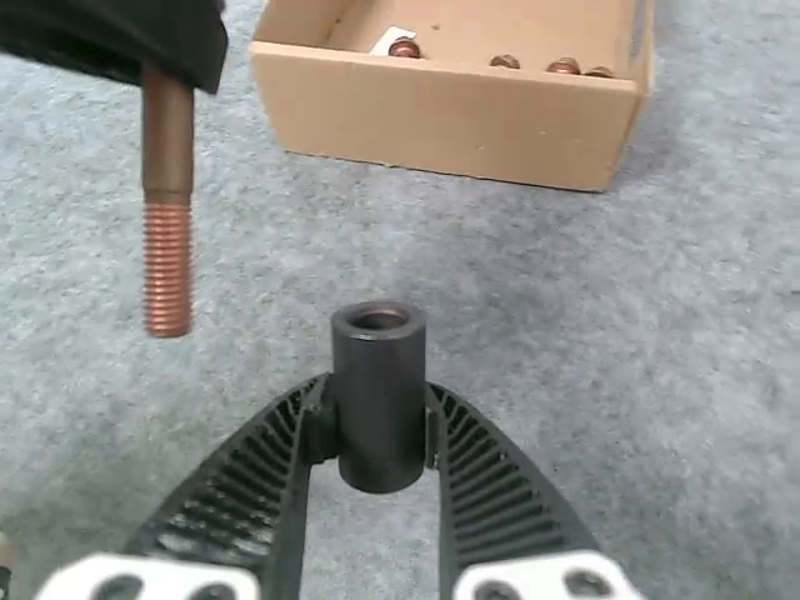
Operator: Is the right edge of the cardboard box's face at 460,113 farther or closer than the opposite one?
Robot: closer
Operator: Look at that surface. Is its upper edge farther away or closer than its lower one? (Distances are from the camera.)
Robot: closer
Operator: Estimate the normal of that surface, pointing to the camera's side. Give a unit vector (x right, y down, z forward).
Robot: [-0.25, 0.83, -0.49]
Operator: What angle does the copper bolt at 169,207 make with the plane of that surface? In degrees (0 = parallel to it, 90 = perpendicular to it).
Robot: 51°
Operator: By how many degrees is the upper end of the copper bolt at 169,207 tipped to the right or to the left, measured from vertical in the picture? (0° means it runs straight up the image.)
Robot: 0°
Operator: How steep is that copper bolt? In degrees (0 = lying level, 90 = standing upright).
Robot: 37°
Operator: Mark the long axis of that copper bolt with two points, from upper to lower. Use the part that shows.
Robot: 170,69 and 169,337
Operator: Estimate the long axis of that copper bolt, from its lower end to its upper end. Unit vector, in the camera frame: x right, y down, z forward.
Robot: [0.05, -0.99, -0.12]
